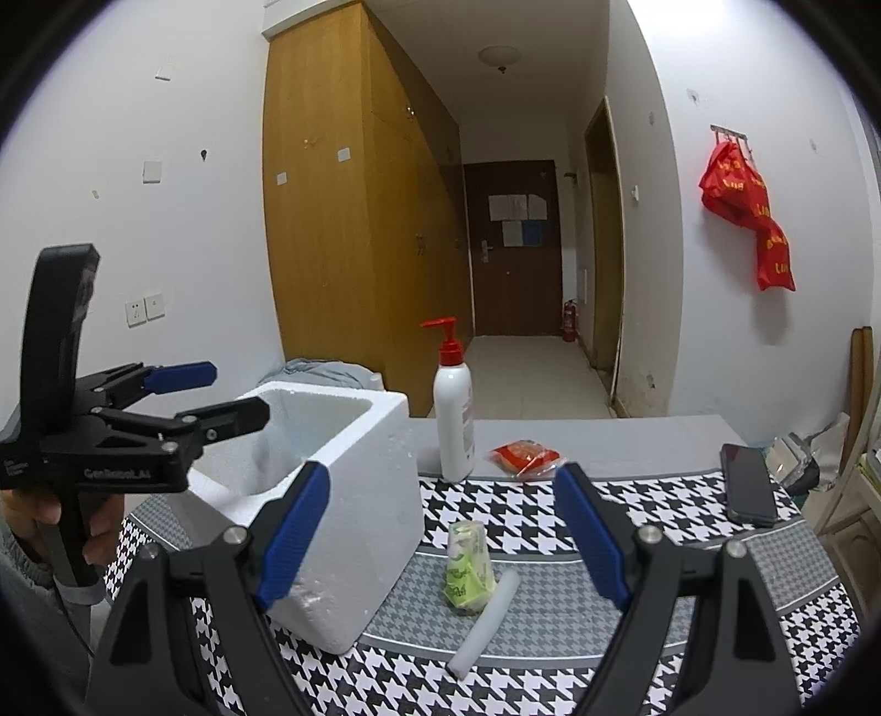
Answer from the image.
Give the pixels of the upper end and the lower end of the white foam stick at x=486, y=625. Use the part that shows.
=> x=517, y=571 and x=452, y=677
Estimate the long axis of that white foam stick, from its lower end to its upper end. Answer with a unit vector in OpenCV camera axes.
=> (0.52, -0.32, 0.80)
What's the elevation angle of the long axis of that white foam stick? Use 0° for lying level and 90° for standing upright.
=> 1°
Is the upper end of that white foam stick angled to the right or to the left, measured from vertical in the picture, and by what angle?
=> right by 31°
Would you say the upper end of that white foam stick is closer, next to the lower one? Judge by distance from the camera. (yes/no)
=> no
